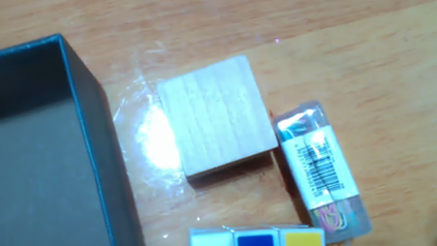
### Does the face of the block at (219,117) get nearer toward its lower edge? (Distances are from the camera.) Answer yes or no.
Yes

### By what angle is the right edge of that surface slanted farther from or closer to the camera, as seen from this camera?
2° farther

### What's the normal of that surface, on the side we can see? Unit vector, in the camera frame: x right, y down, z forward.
[0.04, -0.18, -0.98]

